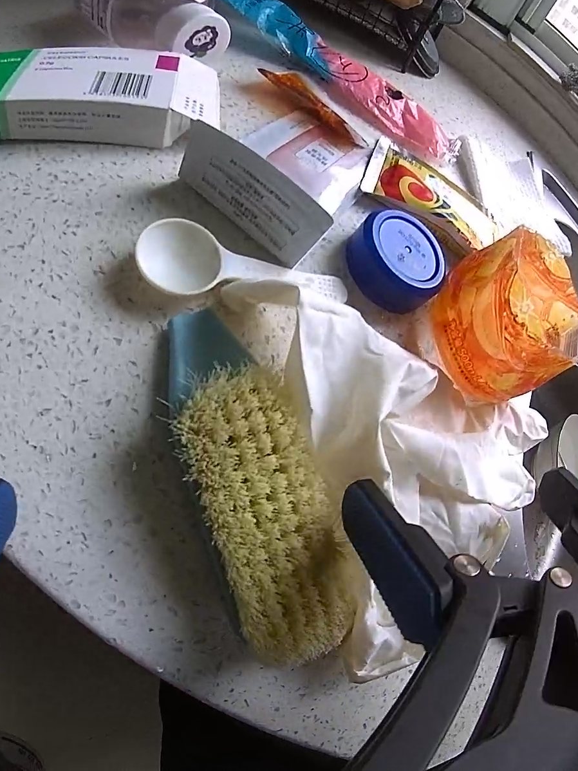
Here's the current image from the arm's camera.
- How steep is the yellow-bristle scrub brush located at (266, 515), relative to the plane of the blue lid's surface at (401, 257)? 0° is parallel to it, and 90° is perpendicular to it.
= 3 degrees
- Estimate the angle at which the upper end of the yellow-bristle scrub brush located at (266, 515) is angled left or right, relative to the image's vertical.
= left by 20 degrees
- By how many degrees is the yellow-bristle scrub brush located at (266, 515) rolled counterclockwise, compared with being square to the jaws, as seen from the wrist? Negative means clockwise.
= 22
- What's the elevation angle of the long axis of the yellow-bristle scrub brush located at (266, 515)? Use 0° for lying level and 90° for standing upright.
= 3 degrees
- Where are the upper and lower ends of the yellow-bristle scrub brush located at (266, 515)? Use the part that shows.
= (211, 369) and (316, 658)
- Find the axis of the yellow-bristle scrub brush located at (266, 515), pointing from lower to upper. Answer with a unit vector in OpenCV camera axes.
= x=-0.37, y=-0.93, z=0.04
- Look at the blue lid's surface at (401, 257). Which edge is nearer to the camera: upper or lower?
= the lower edge
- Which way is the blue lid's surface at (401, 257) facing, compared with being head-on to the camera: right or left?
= right
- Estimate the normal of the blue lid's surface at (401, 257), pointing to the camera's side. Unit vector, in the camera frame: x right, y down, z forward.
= x=0.36, y=-0.24, z=-0.90
